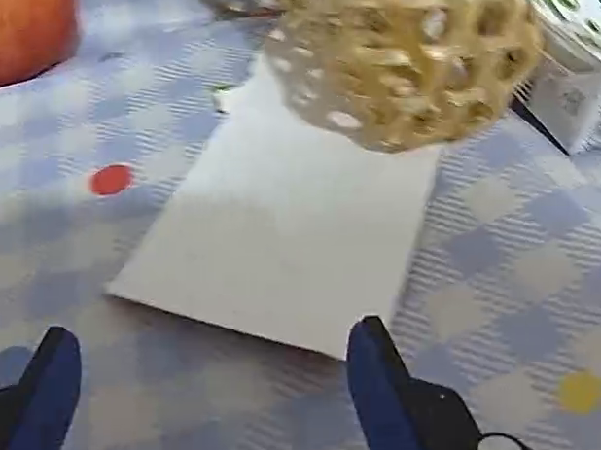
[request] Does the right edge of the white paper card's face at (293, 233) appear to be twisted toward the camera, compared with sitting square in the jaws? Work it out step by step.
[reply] Normal (right, down, forward): (-0.06, -0.66, -0.75)
Line between the fingertips: (0.99, 0.00, 0.16)
Result: yes
